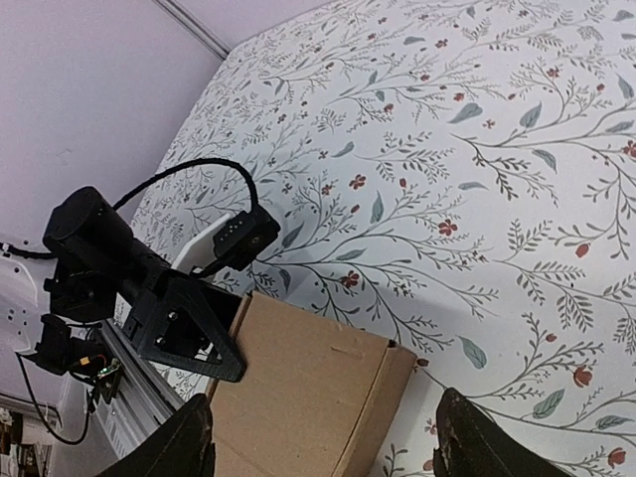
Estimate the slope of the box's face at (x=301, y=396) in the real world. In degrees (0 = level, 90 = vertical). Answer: 10°.
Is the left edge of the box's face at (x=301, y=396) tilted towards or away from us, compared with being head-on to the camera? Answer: Away.
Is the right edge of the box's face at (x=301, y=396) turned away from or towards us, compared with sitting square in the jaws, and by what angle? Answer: Towards by 25°.
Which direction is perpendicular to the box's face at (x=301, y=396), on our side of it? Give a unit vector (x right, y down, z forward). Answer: (-0.43, -0.40, -0.81)
